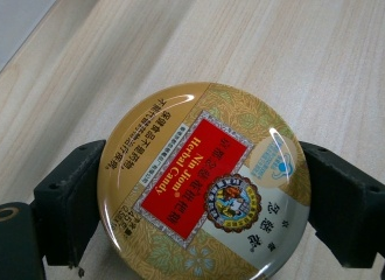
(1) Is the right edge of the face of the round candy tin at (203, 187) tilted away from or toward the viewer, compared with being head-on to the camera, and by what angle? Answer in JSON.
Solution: {"direction": "away", "degrees": 7}
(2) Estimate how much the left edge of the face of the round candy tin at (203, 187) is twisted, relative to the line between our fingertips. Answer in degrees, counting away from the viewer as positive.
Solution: -1
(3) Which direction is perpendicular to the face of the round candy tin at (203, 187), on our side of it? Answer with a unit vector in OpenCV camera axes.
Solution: x=0.07, y=-0.23, z=-0.97
